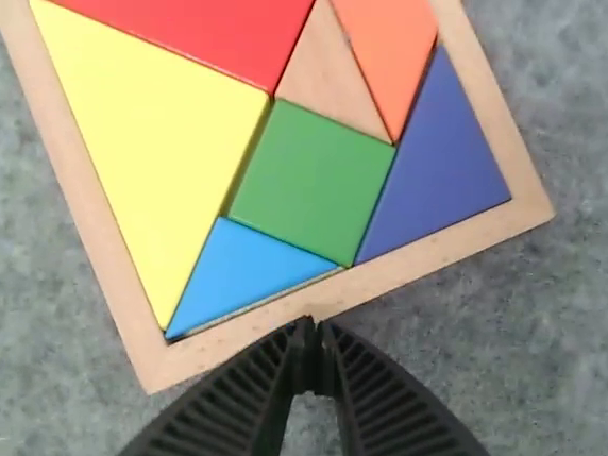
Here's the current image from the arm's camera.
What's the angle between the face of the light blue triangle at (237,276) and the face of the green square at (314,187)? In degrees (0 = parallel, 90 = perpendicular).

1°.

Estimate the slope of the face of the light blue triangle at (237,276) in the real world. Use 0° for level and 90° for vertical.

1°.

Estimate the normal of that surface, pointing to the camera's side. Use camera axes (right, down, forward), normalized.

(0.01, -0.14, -0.99)

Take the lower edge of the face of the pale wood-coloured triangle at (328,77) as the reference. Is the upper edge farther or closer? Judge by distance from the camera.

Farther.

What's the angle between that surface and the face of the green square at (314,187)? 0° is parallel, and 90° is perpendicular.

2°.

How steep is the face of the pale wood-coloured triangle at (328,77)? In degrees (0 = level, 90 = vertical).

1°.

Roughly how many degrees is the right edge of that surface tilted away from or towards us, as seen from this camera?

5° away.

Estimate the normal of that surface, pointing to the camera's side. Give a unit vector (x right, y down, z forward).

(0.02, -0.11, -0.99)

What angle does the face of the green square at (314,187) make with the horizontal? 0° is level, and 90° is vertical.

1°.

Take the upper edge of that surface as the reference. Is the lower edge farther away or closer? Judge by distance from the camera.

Closer.

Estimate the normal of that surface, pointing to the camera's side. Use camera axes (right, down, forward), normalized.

(0.00, -0.13, -0.99)

